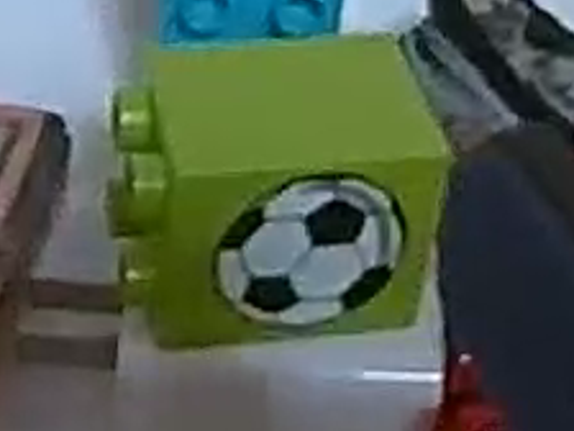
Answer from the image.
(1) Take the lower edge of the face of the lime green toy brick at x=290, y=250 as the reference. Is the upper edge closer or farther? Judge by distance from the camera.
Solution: Closer
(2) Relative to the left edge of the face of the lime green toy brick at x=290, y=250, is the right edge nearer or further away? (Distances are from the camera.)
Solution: Further away
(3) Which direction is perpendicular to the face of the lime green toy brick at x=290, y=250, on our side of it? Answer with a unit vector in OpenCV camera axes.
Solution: [0.19, 0.60, -0.77]
